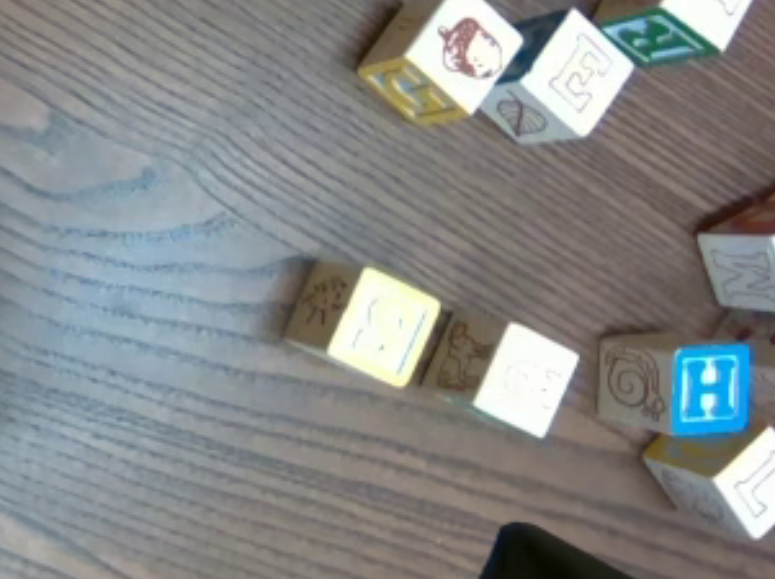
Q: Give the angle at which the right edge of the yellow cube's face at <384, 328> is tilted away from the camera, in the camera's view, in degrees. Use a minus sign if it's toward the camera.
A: 33
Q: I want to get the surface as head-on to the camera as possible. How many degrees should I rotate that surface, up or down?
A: Turn it 9° up
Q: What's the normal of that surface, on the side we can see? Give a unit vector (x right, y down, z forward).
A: (0.54, 0.10, -0.84)
